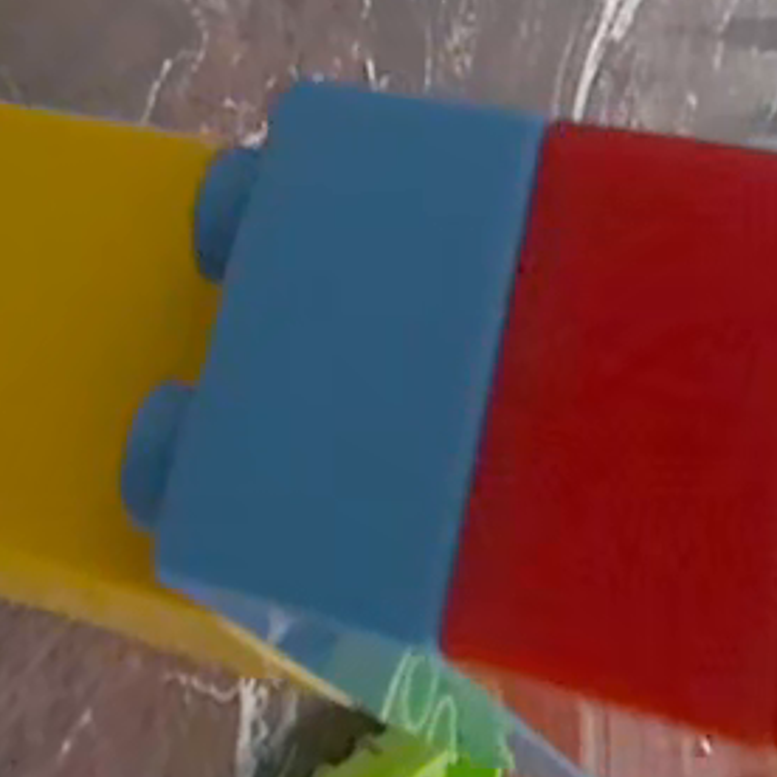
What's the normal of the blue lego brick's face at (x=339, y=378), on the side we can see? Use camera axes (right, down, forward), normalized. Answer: [-0.34, -0.24, -0.91]
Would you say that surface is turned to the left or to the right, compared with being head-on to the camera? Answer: to the left
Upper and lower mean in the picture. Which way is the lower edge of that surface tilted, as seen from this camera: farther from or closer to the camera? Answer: closer to the camera
